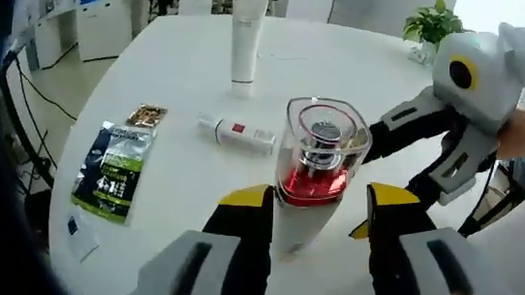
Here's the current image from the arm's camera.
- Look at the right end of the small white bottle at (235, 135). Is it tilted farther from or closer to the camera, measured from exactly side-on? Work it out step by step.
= Ends: right (273, 147); left (197, 122)
Axis, left to right (right, down, forward): [0.95, 0.26, -0.14]
Result: Closer.
